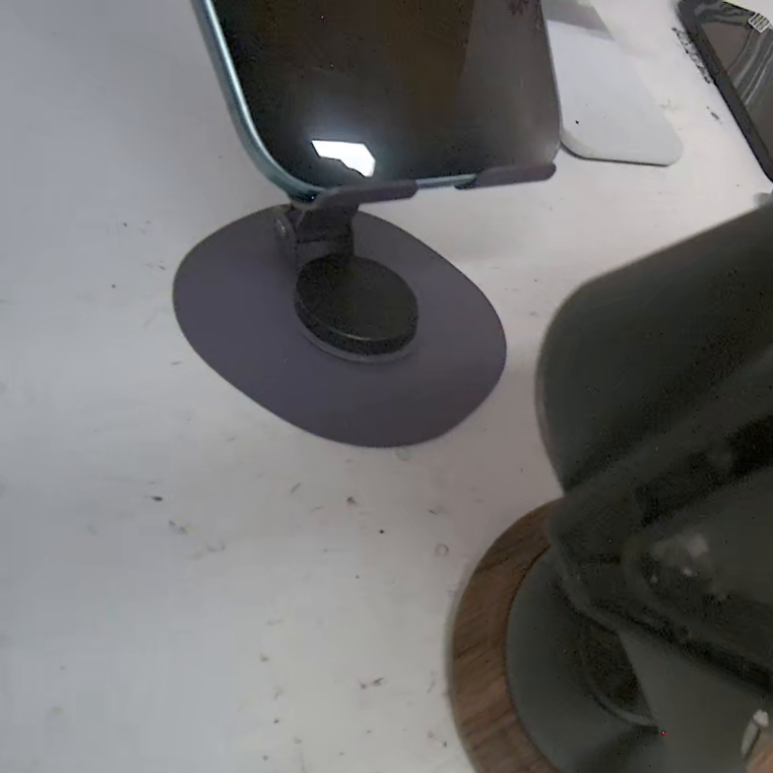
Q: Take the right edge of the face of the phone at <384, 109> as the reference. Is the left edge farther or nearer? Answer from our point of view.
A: nearer
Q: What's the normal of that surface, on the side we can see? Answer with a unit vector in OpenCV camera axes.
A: (0.38, 0.02, -0.92)
